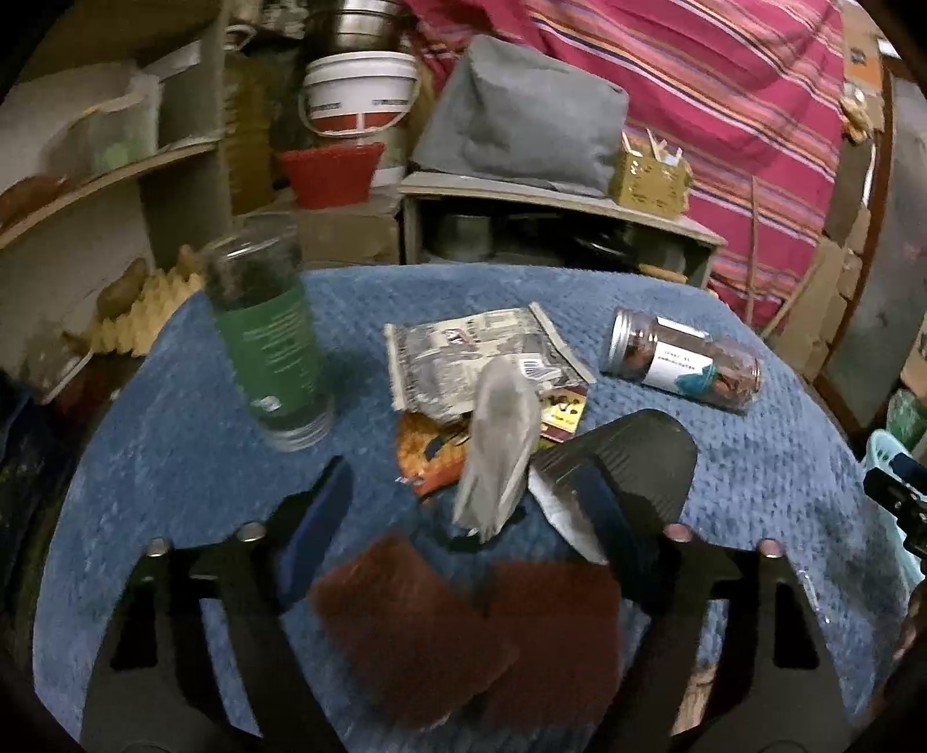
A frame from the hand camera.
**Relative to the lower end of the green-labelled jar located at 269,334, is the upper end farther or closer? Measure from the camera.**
Closer

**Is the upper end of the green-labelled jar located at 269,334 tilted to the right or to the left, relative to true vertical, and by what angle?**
Left by 1 degree

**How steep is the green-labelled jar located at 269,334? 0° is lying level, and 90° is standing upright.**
82 degrees

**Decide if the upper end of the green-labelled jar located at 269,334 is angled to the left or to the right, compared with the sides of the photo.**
Left

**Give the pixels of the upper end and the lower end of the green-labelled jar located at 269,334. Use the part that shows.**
242,218 and 309,446

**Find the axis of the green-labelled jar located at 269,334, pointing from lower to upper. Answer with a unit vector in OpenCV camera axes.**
[-0.02, -0.82, -0.58]

